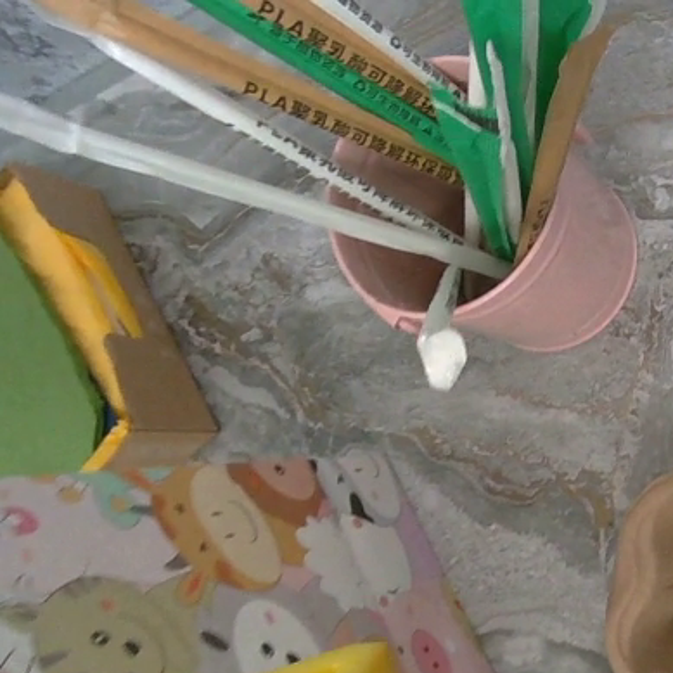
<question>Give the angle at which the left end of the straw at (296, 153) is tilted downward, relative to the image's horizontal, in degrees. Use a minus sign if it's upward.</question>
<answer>-30</answer>
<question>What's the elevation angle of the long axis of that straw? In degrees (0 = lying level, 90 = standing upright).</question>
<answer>53 degrees</answer>
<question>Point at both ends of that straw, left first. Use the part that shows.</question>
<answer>(91, 32) and (456, 246)</answer>
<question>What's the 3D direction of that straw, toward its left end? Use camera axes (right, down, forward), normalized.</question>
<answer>x=-0.88, y=-0.40, z=-0.26</answer>
